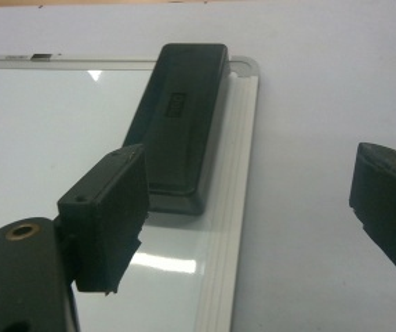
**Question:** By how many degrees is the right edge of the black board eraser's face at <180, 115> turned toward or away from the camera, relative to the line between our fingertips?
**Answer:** 5 degrees toward

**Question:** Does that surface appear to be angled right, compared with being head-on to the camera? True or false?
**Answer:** false

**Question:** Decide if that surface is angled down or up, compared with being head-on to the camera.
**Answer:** up

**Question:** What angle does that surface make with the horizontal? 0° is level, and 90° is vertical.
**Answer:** 1 degree

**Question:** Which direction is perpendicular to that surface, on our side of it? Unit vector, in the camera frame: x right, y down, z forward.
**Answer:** x=-0.15, y=-0.55, z=-0.82

